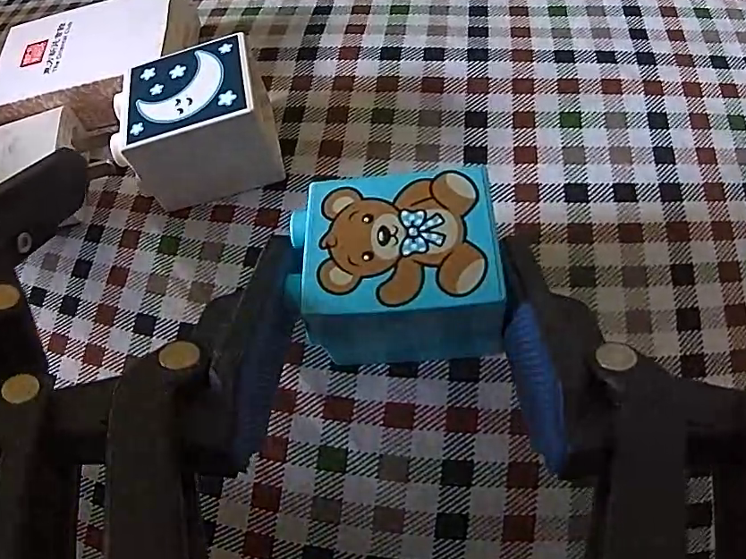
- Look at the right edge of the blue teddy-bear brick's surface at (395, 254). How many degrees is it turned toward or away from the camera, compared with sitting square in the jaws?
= toward by 5°
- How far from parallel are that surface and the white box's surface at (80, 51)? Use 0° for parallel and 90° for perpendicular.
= 10°
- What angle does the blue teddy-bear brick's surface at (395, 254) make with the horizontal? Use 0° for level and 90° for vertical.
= 5°
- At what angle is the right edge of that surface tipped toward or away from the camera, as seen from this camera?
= toward by 5°
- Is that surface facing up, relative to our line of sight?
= yes
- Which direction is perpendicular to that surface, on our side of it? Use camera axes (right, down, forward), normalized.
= x=-0.11, y=-0.44, z=-0.89
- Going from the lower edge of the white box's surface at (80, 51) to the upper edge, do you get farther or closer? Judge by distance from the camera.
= farther
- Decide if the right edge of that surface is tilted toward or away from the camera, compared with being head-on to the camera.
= toward
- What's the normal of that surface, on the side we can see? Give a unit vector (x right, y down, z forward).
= x=-0.13, y=-0.28, z=-0.95
